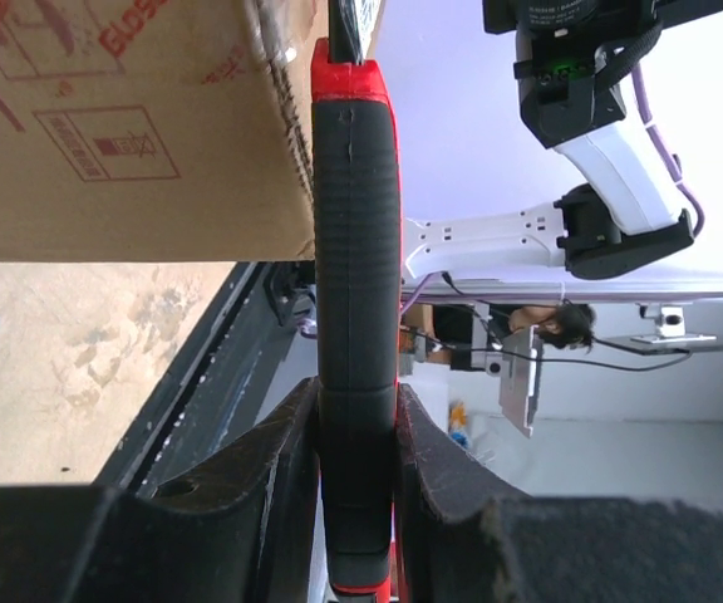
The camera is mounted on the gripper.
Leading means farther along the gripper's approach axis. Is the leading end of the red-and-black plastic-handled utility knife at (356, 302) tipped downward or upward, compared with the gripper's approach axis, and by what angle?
58 deg up.
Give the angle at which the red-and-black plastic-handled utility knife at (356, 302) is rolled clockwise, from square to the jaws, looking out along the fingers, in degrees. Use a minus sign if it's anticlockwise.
0
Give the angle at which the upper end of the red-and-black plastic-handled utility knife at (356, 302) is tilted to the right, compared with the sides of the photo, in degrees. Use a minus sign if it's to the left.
0
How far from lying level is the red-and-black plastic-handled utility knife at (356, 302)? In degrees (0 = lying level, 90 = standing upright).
3 deg.
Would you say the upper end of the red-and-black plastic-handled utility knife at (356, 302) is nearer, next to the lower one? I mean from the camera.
Yes.
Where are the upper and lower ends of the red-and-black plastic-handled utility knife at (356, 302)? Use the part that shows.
(354, 0) and (358, 602)
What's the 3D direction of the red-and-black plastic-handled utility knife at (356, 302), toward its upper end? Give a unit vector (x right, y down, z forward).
x=0.00, y=-0.96, z=-0.28
